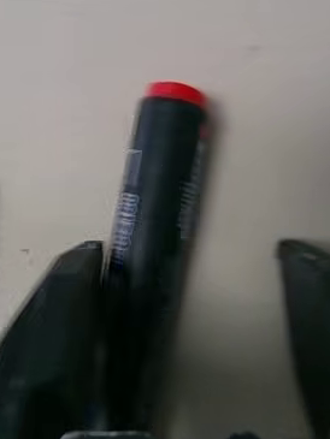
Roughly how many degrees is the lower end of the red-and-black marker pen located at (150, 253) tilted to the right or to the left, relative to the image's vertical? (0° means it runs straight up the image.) 9 deg left.
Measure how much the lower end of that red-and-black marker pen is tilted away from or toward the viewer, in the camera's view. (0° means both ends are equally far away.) 6 deg toward.
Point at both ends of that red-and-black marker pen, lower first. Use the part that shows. (122, 430) and (177, 82)
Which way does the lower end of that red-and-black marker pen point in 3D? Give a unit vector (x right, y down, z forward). (-0.15, 0.97, -0.17)
